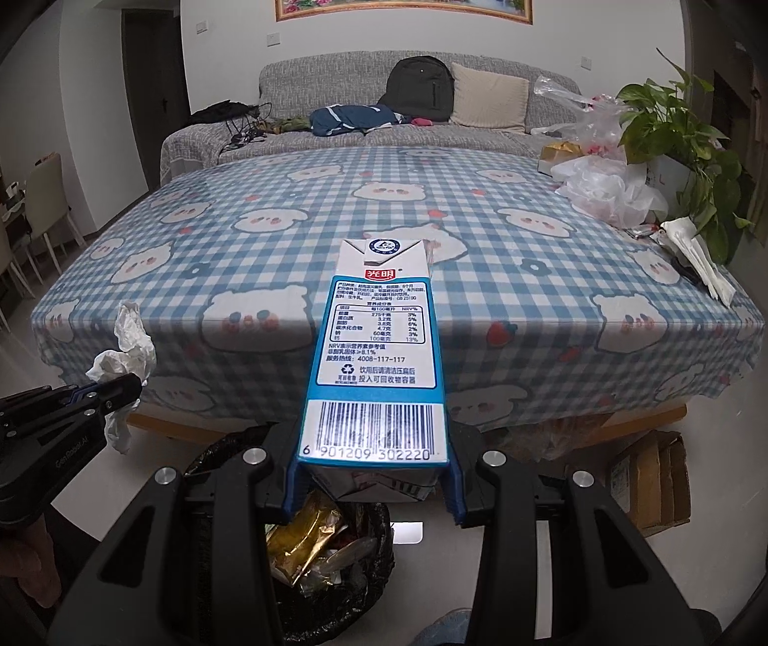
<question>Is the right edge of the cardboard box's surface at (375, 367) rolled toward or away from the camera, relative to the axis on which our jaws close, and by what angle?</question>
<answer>1 deg toward</answer>
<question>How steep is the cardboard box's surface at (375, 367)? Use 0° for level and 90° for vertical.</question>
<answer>3 deg</answer>
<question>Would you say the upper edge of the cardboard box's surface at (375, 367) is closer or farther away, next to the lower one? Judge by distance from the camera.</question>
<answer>Farther away</answer>
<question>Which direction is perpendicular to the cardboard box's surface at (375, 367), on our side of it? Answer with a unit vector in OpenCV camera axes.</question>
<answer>[0.01, -0.68, -0.73]</answer>
